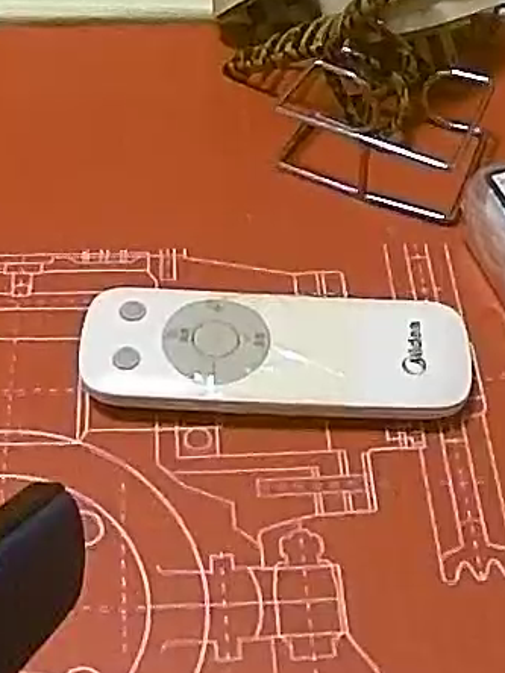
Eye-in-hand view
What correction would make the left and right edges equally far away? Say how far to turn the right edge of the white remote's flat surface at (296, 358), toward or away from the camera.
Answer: Turn it toward the camera by 3 degrees.
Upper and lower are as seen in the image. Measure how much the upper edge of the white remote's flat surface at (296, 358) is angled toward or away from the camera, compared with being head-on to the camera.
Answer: Away from the camera by 35 degrees.
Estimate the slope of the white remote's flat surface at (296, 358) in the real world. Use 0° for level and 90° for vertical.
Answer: 1 degree.
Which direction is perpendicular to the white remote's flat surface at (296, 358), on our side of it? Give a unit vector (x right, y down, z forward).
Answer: [0.02, -0.58, -0.81]
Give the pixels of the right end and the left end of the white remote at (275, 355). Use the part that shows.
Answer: (473, 361) and (78, 347)
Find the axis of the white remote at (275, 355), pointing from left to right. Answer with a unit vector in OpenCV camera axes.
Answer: [1.00, 0.03, 0.00]
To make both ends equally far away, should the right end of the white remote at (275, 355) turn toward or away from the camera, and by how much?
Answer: Turn it toward the camera by 1 degree.
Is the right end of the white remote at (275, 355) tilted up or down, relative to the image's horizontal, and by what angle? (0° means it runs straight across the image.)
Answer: Down by 2 degrees.
